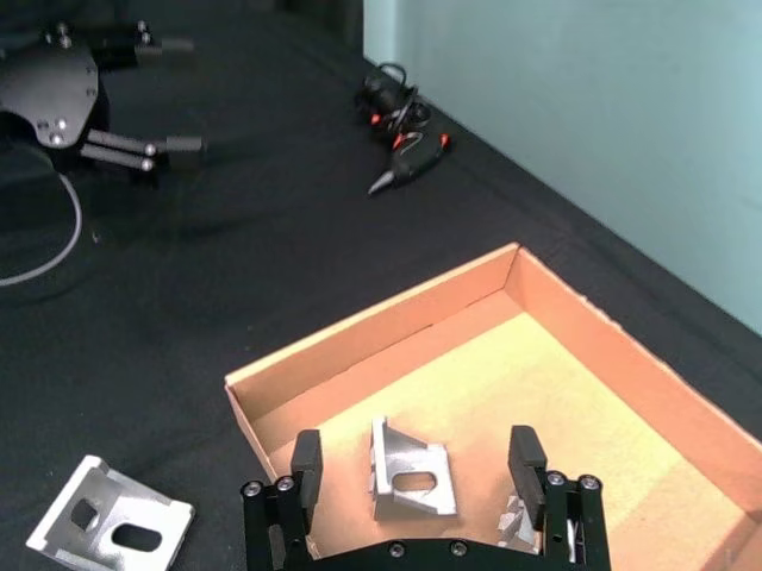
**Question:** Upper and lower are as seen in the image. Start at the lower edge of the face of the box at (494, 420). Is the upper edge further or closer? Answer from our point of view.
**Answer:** Further.

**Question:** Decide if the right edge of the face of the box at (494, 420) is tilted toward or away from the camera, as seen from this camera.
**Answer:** Away.

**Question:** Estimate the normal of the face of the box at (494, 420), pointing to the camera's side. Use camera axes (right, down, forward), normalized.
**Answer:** (0.10, -0.68, -0.73)

